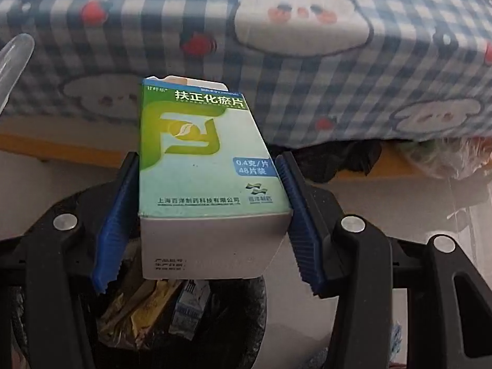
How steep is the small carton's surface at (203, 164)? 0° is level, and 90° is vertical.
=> 22°
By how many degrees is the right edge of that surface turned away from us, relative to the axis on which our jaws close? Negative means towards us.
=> 8
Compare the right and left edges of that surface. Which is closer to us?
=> Left
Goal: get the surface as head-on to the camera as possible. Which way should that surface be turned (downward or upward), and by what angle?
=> Turn it 43° down
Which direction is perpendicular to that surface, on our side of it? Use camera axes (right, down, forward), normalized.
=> (0.21, -0.64, -0.74)
